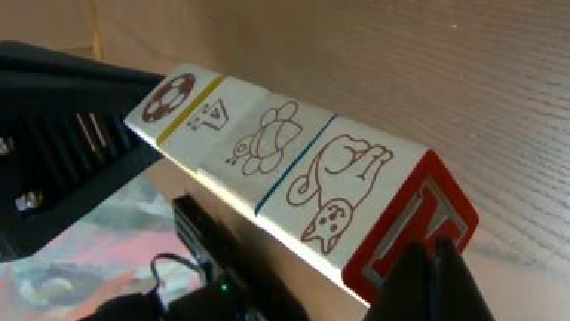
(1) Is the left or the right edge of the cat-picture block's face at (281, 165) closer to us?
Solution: The right edge.
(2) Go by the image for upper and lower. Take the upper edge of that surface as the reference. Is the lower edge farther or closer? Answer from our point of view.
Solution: Closer.
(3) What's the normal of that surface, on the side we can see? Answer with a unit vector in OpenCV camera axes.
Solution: [-0.57, -0.53, -0.62]
